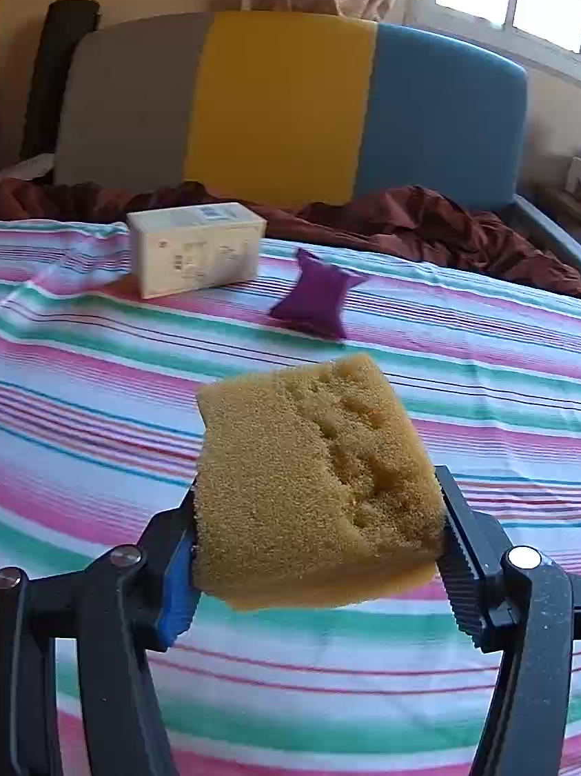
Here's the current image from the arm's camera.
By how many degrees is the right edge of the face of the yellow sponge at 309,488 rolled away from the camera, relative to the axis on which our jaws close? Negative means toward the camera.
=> 1
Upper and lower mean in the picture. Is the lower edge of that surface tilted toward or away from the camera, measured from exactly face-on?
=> toward
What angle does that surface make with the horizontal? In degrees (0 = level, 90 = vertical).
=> 10 deg
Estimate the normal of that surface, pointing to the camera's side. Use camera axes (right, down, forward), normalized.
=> (-0.03, -0.70, -0.72)
